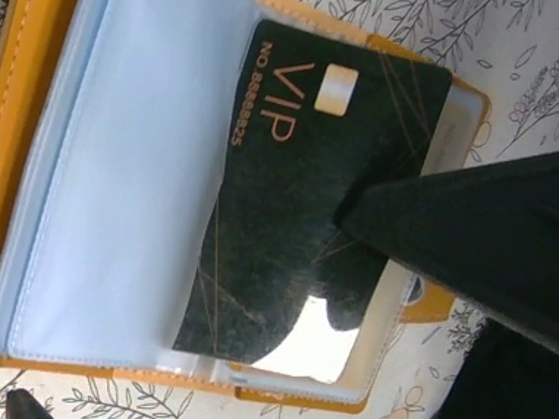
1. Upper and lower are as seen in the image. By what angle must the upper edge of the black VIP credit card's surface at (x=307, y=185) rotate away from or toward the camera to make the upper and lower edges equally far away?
turn it 8 degrees away from the camera
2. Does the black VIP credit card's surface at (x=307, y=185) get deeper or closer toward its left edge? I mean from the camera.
closer
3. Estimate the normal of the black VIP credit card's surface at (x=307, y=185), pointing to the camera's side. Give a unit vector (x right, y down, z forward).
[0.60, 0.13, -0.79]
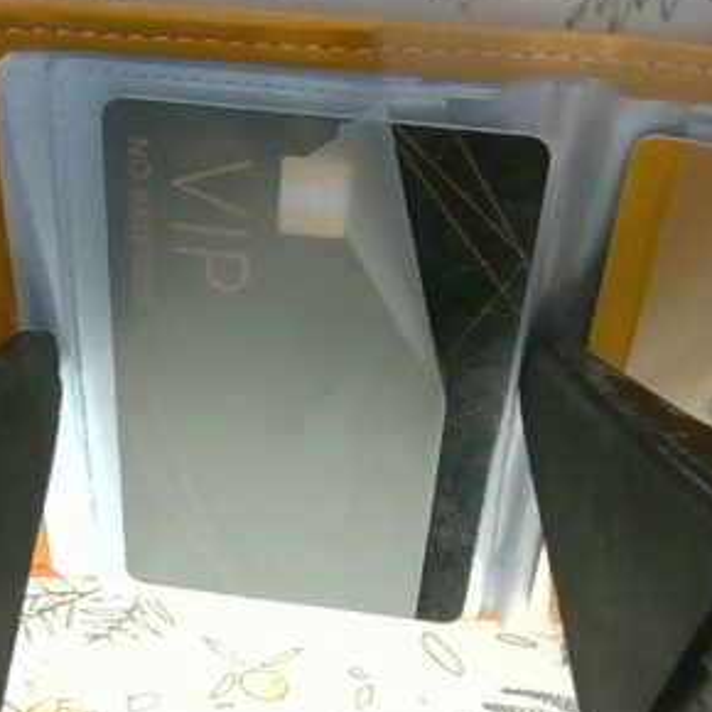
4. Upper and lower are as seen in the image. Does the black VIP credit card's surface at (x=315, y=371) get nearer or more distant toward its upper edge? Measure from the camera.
nearer
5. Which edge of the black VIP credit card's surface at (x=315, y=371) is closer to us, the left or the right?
the right edge
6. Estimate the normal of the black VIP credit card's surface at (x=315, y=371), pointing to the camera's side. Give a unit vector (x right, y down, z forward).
[-0.09, 0.58, -0.81]
